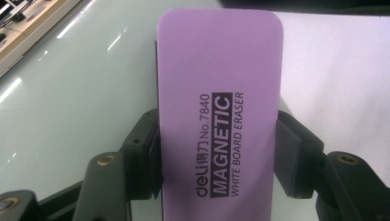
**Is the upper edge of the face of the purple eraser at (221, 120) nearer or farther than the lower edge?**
Nearer.

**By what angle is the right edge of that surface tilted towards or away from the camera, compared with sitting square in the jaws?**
Away from the camera by 3°.

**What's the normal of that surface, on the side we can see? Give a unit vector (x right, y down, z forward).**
x=0.05, y=0.13, z=-0.99

